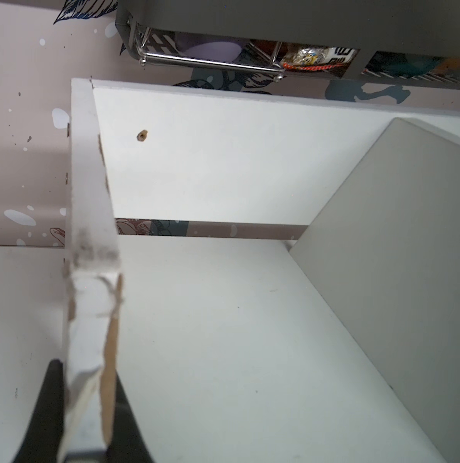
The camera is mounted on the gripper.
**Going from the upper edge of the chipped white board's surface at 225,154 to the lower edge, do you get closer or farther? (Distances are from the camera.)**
Farther.

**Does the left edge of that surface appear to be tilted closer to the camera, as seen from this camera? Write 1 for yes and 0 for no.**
1

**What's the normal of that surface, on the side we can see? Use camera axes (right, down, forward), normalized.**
(0.41, 0.67, -0.63)

